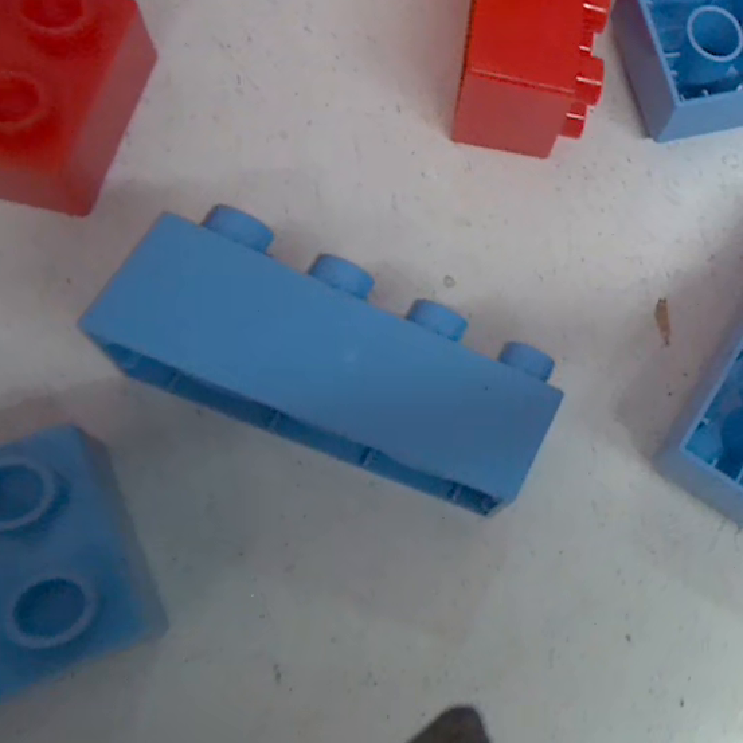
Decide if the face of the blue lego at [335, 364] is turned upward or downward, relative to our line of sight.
up
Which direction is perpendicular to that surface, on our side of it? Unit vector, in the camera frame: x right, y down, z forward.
[0.00, -0.17, -0.98]
